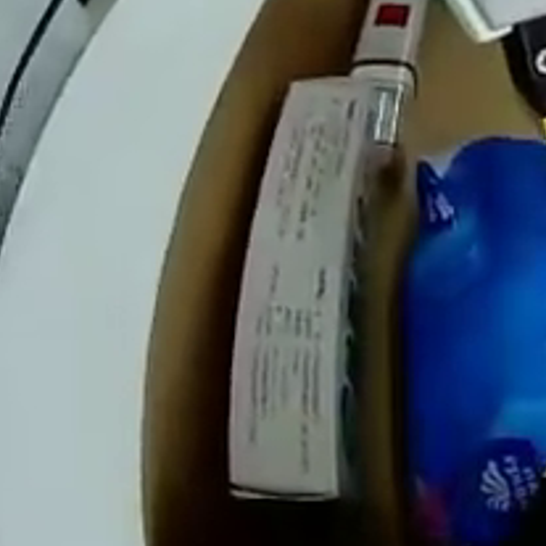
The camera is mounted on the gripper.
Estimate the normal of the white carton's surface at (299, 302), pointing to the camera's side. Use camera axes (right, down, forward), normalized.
(-0.26, -0.42, -0.87)
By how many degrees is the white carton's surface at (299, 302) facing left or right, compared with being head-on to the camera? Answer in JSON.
{"direction": "left", "degrees": 14}
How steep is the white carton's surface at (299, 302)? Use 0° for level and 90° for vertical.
3°
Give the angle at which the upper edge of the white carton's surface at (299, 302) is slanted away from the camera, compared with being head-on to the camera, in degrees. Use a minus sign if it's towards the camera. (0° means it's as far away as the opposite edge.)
22
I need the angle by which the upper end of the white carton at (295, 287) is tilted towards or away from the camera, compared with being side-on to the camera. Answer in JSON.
{"direction": "away", "degrees": 25}
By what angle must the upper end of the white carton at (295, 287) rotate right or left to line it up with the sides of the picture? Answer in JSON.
{"turn": "left", "degrees": 5}
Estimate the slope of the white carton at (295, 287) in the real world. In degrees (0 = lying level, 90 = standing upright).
0°
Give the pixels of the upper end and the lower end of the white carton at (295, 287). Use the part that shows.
(333, 76) and (294, 501)
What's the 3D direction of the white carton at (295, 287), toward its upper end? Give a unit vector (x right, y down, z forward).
(0.16, -0.91, 0.39)
